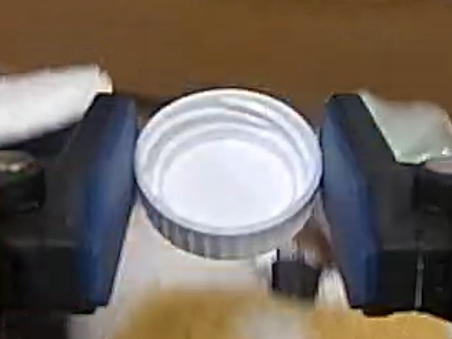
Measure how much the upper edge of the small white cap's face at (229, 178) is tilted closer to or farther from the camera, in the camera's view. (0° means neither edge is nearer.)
farther by 28 degrees

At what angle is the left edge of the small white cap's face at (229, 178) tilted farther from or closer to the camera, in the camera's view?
0 degrees

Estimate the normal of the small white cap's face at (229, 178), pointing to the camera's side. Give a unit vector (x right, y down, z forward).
(-0.01, -0.48, -0.88)

